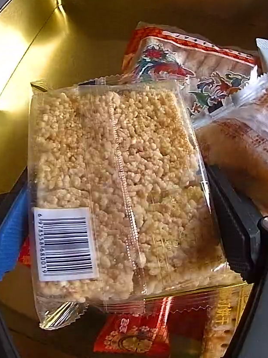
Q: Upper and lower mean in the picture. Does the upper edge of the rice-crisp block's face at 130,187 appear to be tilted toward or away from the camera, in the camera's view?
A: Away from the camera
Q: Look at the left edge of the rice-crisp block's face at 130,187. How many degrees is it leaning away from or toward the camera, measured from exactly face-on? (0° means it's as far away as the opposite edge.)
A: 4° toward the camera
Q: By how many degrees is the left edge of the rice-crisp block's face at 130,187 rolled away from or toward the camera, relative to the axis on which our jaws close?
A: 1° toward the camera
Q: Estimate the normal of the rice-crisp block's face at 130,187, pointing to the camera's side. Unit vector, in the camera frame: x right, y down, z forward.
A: [0.07, -0.39, -0.92]
